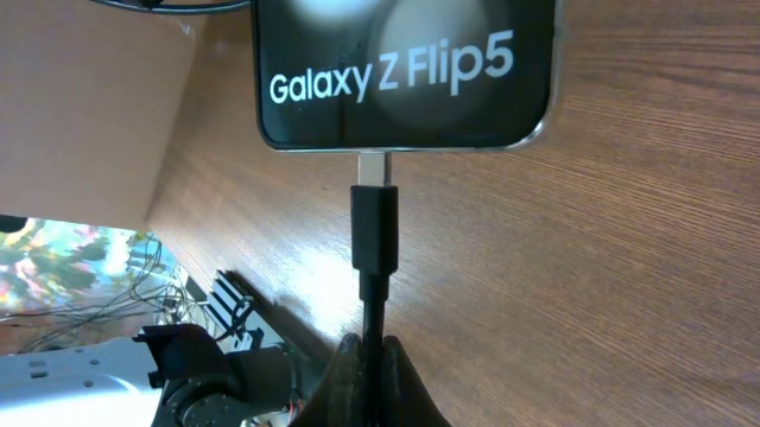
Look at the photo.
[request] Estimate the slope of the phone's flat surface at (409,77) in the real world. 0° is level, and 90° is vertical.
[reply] 19 deg
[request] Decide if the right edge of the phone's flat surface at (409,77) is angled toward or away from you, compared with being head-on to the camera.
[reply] toward
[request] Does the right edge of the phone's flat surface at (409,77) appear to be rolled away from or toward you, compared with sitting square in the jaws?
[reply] toward
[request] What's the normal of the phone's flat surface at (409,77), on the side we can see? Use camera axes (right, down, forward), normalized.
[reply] [-0.50, 0.15, -0.85]
